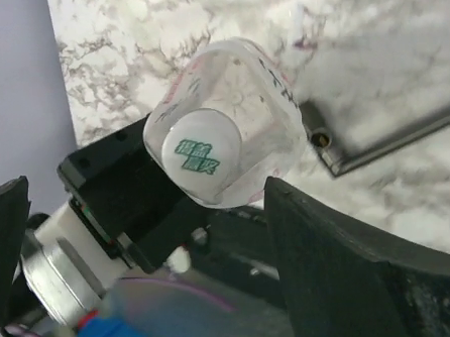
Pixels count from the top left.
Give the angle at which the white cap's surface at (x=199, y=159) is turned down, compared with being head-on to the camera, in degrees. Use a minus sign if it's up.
15
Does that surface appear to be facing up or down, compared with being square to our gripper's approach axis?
Up
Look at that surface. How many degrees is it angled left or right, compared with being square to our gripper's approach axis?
Left by 18°
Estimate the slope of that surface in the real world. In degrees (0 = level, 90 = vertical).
33°
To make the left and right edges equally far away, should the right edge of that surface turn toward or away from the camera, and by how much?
Turn it away from the camera by 10°
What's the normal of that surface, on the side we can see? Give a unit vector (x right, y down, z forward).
(-0.11, 0.28, -0.95)
